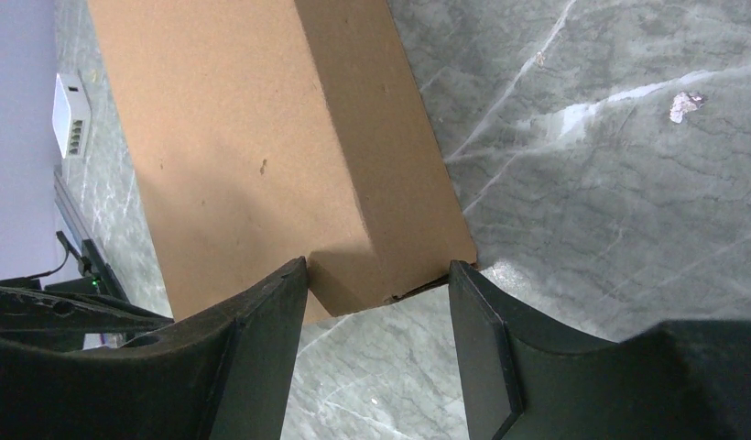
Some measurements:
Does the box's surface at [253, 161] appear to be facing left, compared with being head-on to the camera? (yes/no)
yes
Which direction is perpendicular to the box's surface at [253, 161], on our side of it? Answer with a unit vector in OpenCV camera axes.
[-0.65, 0.13, -0.74]
